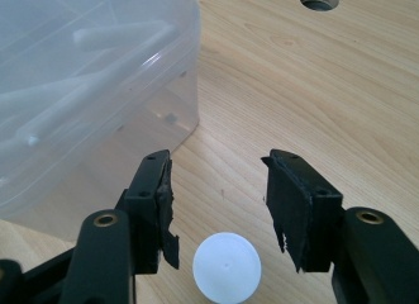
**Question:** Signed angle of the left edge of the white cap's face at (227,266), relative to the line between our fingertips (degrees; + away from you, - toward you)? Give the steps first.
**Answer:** Normal (right, down, forward): (-0.06, -0.50, -0.86)
Line between the fingertips: (1.00, 0.01, 0.05)
Result: 6

